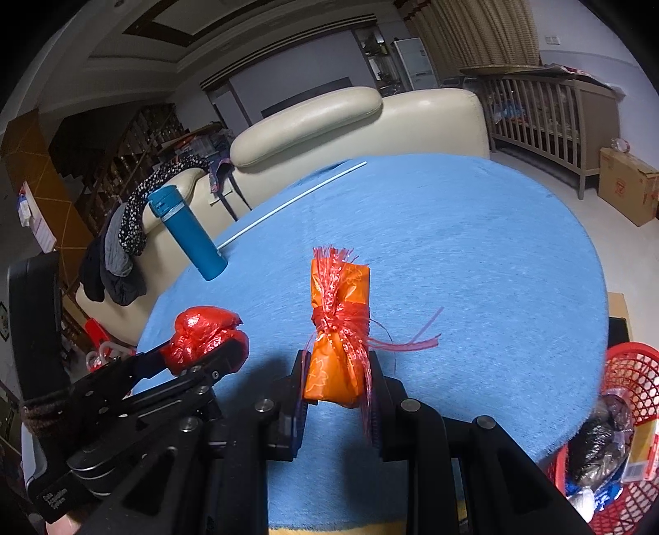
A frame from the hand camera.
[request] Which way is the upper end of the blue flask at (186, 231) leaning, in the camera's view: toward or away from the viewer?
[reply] Toward.
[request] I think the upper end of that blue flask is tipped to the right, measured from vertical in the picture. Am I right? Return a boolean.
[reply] False
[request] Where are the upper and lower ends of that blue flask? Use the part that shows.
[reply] (158, 187) and (218, 274)
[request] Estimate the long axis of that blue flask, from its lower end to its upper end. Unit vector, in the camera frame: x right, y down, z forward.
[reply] [-0.35, -0.74, -0.58]
